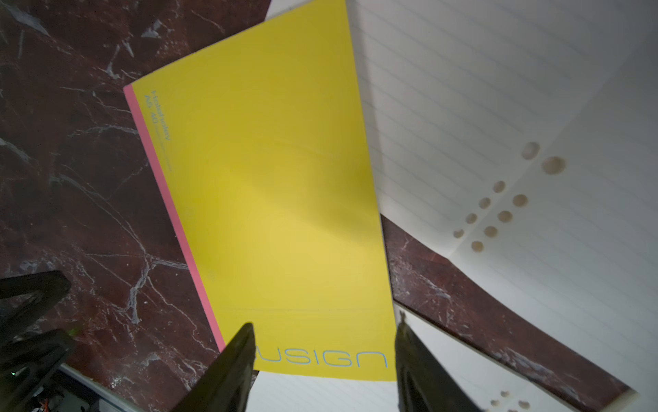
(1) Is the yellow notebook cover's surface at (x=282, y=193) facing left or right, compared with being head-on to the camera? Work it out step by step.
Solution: Normal (right, down, forward): (-0.22, 0.29, -0.93)
Result: Left.
